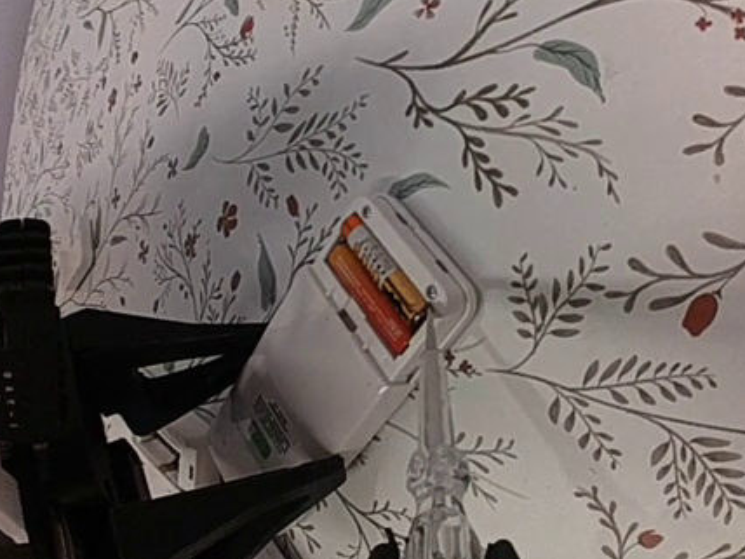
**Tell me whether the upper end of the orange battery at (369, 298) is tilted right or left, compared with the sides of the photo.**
Left

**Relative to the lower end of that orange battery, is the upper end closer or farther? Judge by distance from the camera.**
Farther

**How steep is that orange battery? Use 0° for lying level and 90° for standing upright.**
2 degrees

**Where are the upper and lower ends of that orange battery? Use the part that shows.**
(332, 248) and (407, 348)

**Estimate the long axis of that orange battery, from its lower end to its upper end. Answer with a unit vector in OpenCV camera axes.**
(-0.53, -0.70, 0.49)

